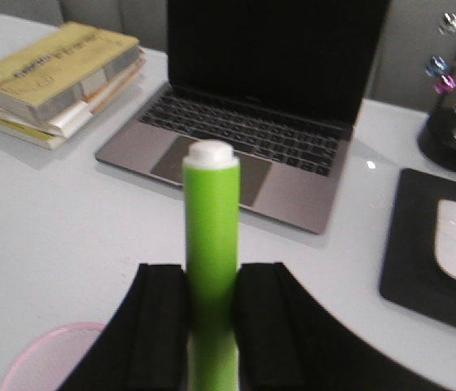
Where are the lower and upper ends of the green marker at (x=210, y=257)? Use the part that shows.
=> (x=211, y=390) and (x=210, y=140)
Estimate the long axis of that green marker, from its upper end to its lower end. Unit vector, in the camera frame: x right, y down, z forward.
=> x=-0.01, y=0.94, z=0.33
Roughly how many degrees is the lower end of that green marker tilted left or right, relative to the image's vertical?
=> 0°
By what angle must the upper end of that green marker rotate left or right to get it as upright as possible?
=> Turn it 1° right
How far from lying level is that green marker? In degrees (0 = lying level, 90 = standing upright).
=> 63°
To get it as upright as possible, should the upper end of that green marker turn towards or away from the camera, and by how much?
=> Turn it 27° towards the camera
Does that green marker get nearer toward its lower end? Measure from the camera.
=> No
